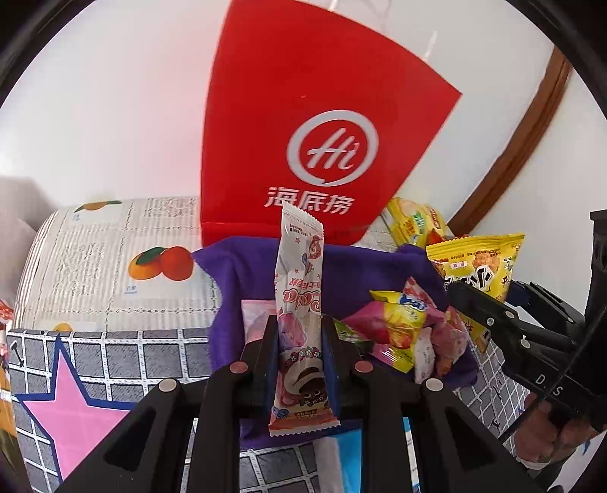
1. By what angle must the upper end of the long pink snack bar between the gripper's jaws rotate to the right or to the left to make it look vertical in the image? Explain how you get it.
Ends: upper (299, 201); lower (300, 436)
Result: 0°
